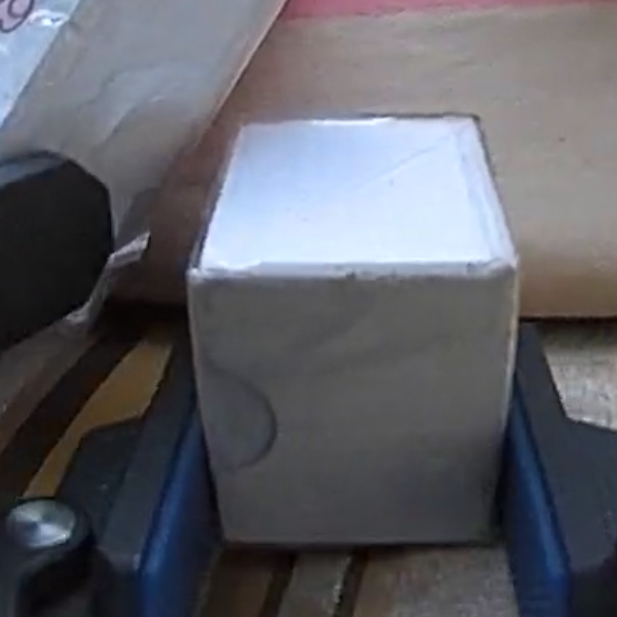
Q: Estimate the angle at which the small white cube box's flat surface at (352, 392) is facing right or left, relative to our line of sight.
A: 2° left
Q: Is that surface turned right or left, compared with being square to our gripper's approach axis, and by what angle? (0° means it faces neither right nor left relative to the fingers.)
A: 1° left
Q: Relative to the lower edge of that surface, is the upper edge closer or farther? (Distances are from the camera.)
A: closer
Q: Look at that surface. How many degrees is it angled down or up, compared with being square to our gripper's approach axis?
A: 4° down
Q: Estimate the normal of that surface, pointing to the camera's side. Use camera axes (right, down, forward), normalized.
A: [-0.06, 0.52, -0.85]
